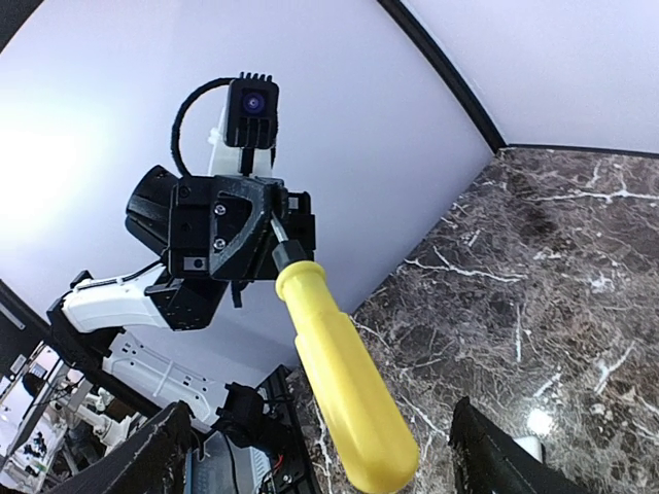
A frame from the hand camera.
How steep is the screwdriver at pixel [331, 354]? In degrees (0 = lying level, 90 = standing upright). 19°
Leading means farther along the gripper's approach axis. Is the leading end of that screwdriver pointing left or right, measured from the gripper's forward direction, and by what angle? Left by 19°
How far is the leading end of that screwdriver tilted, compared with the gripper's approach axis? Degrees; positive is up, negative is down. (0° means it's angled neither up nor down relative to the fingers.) 12
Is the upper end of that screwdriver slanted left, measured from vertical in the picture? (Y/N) Y
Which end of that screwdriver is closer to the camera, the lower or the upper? Lower
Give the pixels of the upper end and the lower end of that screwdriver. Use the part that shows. [272, 215] and [394, 491]
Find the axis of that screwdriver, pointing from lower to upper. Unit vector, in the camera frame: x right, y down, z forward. [-0.33, -0.57, 0.75]
